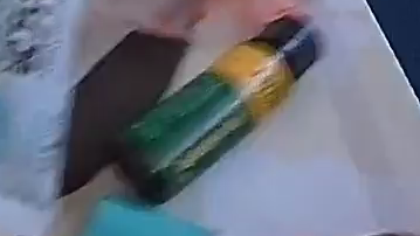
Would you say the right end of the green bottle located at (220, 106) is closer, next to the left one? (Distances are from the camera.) no
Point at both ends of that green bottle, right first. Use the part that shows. (309, 25) and (127, 181)
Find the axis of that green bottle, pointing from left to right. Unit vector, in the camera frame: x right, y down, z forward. x=0.68, y=-0.60, z=0.43
